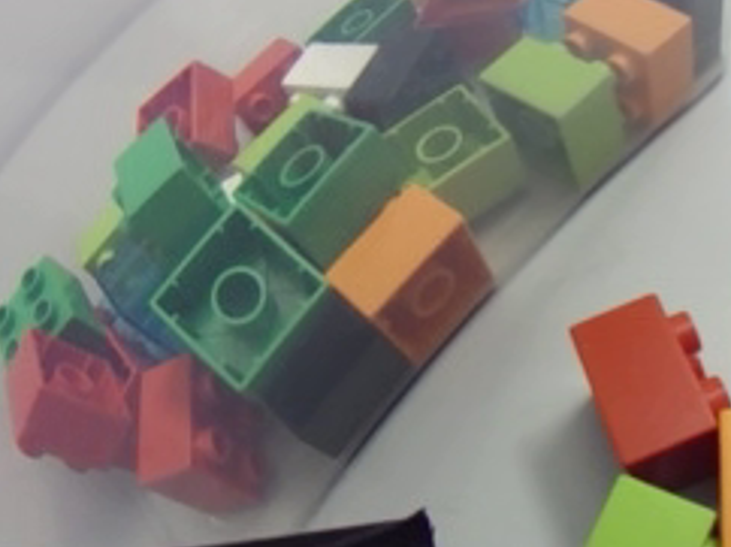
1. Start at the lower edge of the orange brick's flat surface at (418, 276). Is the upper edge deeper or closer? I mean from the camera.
Closer.
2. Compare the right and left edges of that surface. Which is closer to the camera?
The left edge.
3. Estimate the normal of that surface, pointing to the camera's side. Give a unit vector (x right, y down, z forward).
x=0.59, y=0.52, z=-0.62
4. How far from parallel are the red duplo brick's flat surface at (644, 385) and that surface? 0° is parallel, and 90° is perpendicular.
86°.
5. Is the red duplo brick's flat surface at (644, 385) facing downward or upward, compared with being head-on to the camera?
Upward.
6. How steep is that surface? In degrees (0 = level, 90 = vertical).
1°.
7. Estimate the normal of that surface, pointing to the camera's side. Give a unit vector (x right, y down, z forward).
x=-0.46, y=-0.51, z=-0.73
